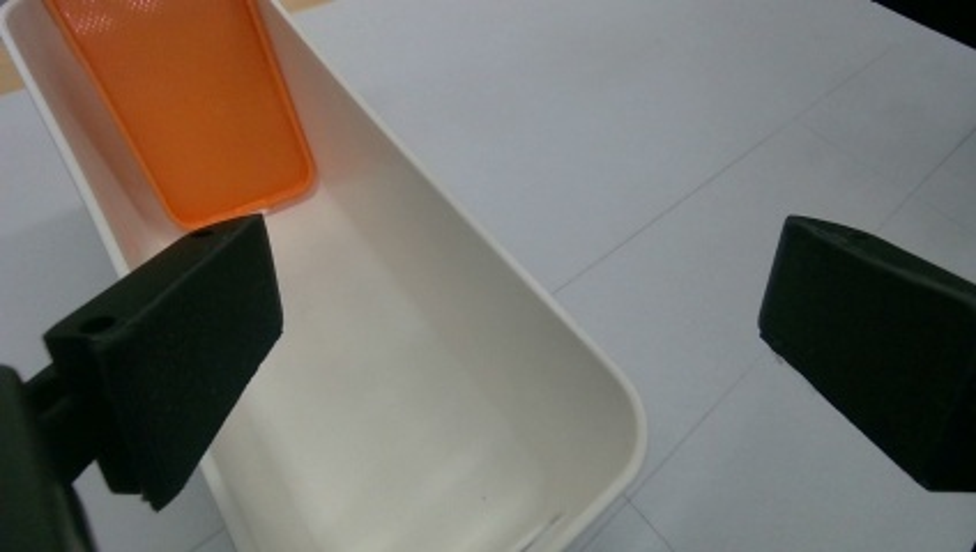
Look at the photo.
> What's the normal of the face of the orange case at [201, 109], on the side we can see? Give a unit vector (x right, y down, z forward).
x=0.52, y=0.37, z=-0.77
